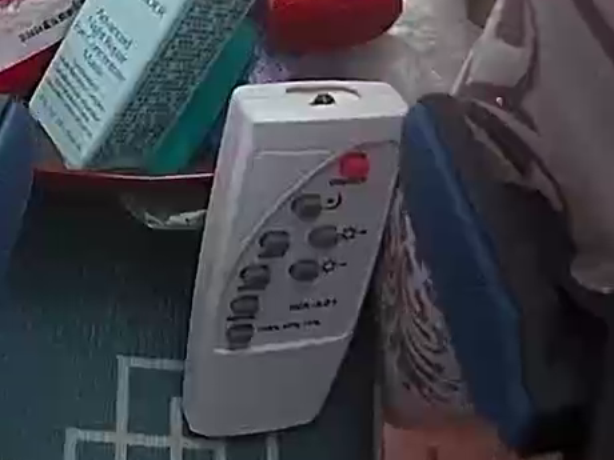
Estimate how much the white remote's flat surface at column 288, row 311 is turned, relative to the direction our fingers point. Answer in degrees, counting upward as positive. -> -1
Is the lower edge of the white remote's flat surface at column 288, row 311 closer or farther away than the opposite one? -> farther away
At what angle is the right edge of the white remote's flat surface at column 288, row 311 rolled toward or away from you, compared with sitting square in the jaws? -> 15 deg away from me
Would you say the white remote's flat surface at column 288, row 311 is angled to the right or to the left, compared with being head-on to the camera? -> to the right
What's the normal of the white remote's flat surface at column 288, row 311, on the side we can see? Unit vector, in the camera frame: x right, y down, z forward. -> x=0.35, y=0.59, z=-0.72
